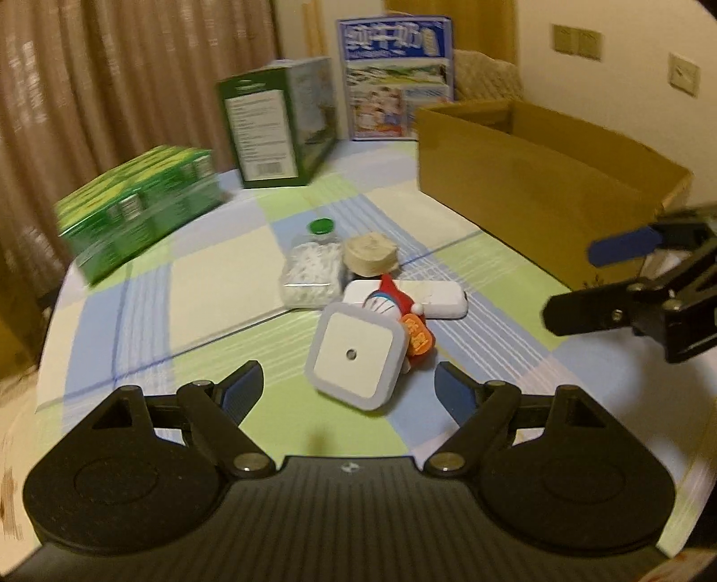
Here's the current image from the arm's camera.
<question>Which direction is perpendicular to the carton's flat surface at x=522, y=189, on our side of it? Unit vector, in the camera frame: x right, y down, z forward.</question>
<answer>(-0.87, 0.40, -0.28)</answer>
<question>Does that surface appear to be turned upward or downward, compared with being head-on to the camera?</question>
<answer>Downward.</answer>
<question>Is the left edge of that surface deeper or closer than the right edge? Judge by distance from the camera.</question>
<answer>Deeper.</answer>
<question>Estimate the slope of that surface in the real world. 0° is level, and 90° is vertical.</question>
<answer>87 degrees.</answer>
